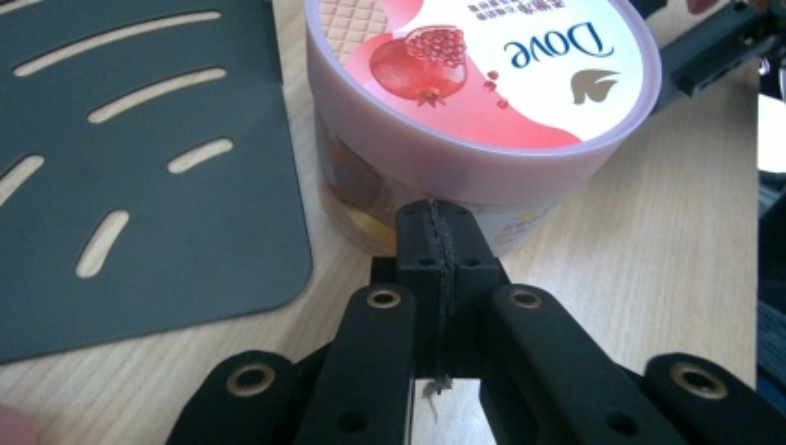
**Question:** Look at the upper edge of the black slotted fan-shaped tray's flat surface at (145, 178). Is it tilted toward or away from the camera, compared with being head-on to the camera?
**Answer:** Away

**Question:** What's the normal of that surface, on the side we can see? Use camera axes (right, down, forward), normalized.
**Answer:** x=0.13, y=-0.48, z=-0.87

